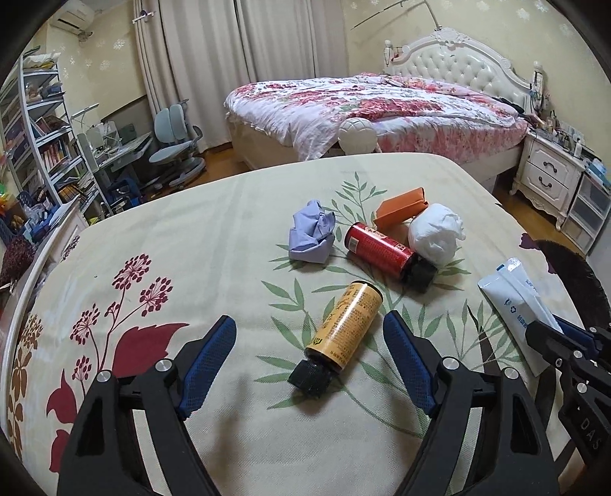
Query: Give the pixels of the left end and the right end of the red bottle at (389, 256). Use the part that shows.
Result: (347, 232) and (431, 282)
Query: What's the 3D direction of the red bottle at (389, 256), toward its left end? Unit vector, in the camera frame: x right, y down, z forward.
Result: [-0.70, -0.46, 0.54]
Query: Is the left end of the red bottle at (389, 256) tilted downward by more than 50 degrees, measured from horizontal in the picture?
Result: no
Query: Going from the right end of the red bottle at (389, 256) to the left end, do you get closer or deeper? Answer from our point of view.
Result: deeper
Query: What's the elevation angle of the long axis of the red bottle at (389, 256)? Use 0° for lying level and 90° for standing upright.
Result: 3 degrees
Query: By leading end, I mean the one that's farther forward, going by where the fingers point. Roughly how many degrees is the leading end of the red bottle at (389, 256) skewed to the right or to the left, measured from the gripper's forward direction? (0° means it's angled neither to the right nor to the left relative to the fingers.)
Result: 48 degrees left
